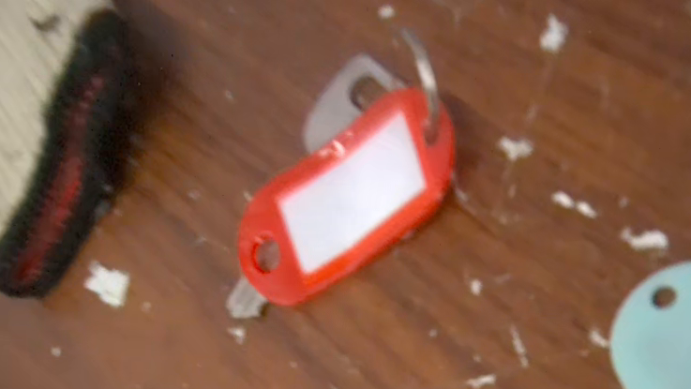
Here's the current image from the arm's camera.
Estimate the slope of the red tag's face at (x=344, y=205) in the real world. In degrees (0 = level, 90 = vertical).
9 deg
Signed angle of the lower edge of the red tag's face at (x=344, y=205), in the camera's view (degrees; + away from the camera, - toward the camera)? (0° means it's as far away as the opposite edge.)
-22
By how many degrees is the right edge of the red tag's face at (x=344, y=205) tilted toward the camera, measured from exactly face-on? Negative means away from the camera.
28
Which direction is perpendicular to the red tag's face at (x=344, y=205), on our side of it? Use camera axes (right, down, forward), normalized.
[-0.45, -0.35, -0.82]
